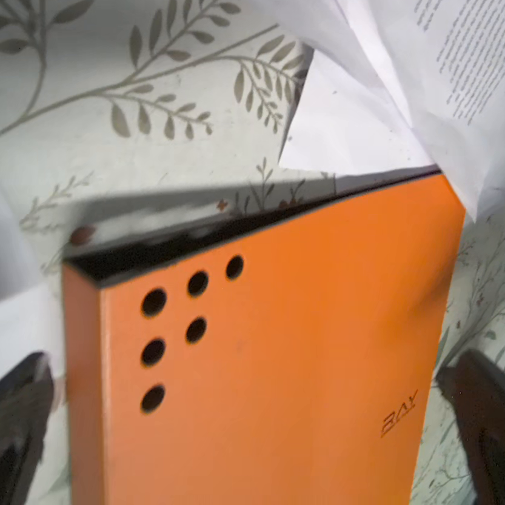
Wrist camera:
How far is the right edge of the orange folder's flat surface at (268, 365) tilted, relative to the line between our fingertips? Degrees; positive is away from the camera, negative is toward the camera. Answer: 40
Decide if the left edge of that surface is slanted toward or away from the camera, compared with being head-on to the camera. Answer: Toward.
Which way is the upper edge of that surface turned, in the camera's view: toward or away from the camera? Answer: Toward.
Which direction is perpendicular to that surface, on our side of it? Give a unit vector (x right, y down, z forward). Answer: [0.66, 0.38, -0.65]
